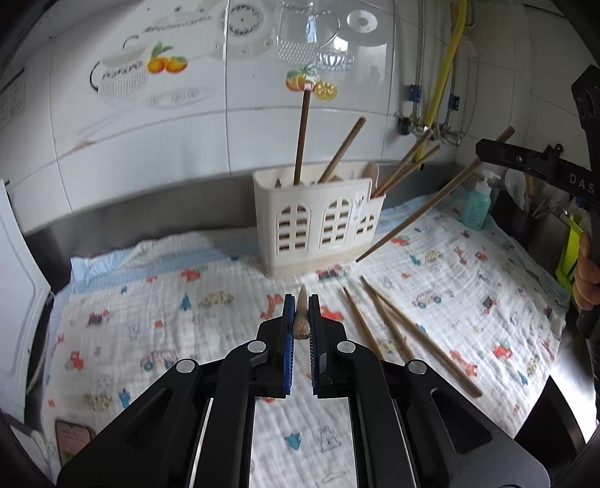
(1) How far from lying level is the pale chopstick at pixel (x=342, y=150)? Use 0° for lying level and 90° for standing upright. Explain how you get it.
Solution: Ends: upper (x=364, y=117); lower (x=320, y=184)
Axis, lower to upper (right, down, forward): (0.48, -0.71, -0.52)
Up: (0.04, -0.79, -0.61)
Result: 63 deg
